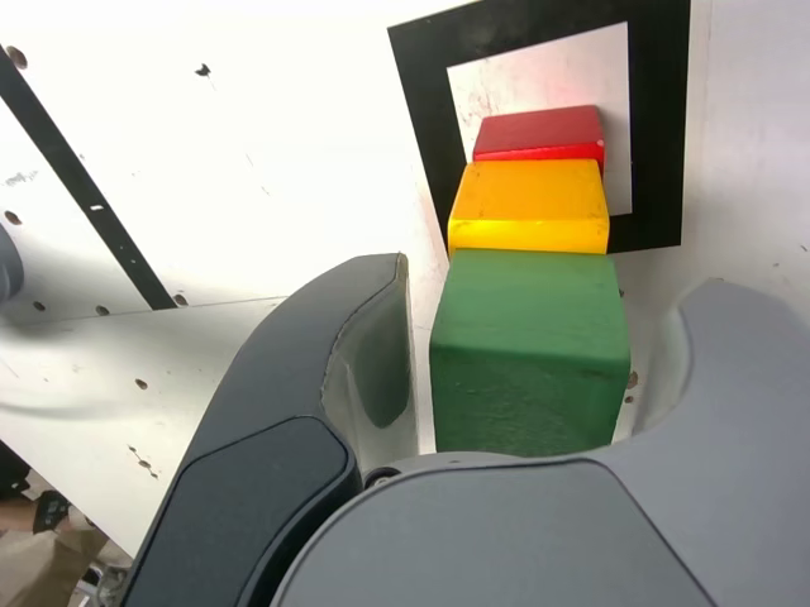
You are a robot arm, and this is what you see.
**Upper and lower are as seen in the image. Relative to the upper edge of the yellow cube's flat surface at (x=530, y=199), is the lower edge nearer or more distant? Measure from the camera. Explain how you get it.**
Normal (right, down, forward): [-0.13, -0.79, -0.61]
Result: nearer

